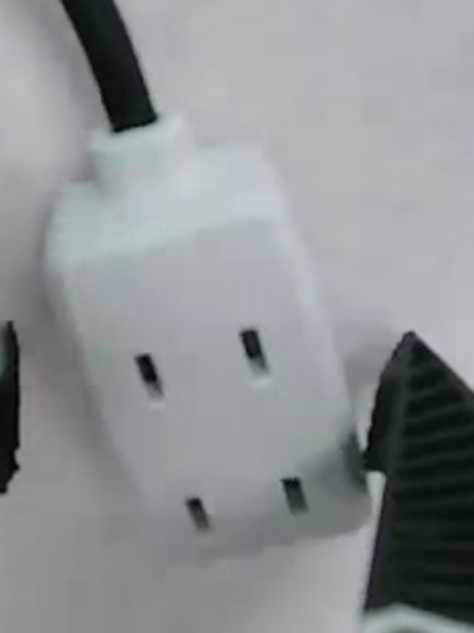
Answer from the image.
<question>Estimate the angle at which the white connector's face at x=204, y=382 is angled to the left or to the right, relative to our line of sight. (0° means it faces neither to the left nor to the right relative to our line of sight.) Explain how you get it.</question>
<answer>Normal (right, down, forward): x=0.09, y=0.48, z=-0.87
Result: Right by 4 degrees</answer>
